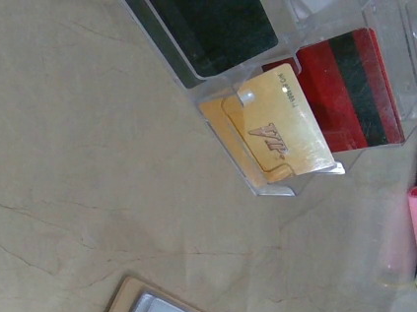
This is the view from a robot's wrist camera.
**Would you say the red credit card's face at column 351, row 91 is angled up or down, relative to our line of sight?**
down

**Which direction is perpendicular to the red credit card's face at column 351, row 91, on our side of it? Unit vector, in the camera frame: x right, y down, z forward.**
x=-0.21, y=0.71, z=-0.67

